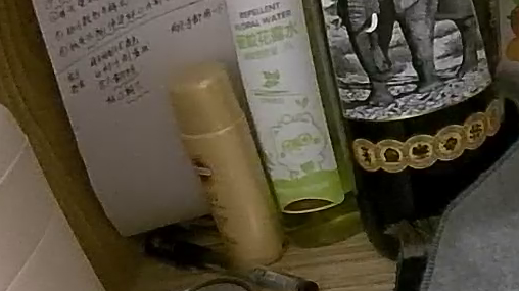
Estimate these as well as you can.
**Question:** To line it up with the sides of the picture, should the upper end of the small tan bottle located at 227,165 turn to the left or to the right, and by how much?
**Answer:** Turn it 19° right.

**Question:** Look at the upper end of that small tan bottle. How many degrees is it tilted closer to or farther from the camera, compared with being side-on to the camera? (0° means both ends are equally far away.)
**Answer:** 22° closer.

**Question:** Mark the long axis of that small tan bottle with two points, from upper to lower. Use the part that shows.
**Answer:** 196,64 and 265,264

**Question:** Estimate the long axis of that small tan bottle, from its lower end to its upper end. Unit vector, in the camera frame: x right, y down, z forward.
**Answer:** (-0.33, -0.87, -0.37)

